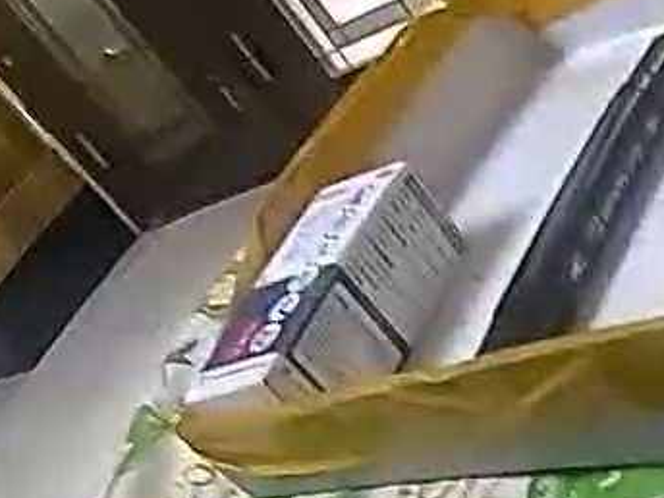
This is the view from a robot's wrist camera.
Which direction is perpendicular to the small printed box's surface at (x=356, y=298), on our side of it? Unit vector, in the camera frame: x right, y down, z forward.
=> (0.62, -0.22, -0.76)
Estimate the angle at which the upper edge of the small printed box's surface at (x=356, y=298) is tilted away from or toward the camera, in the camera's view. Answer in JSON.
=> {"direction": "away", "degrees": 14}
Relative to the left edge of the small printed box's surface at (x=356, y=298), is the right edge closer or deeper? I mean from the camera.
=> Deeper.
